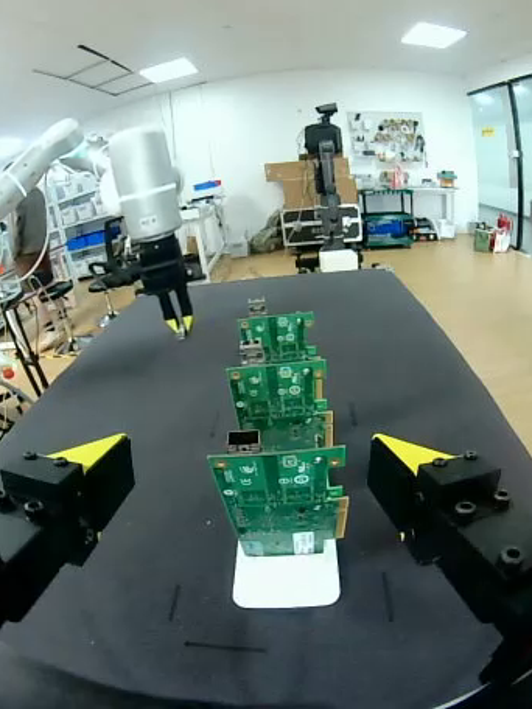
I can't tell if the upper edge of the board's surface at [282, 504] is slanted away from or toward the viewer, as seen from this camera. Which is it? Toward the viewer.
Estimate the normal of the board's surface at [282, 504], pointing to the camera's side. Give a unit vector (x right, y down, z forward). (-0.02, 0.52, -0.86)
